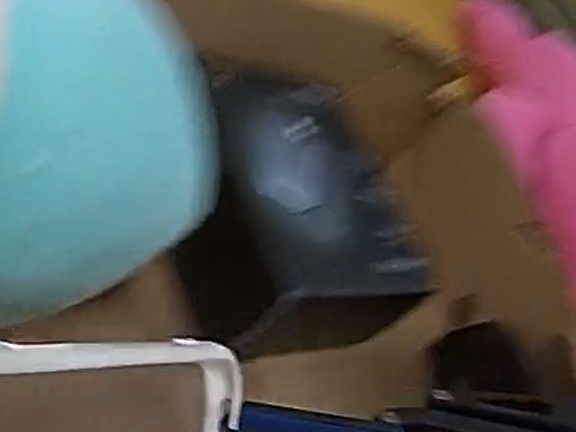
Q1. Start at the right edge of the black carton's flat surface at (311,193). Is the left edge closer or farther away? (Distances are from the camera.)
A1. Closer.

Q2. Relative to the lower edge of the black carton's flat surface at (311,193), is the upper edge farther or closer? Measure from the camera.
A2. Farther.

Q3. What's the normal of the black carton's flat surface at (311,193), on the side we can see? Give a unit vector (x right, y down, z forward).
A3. [0.66, -0.54, -0.52]

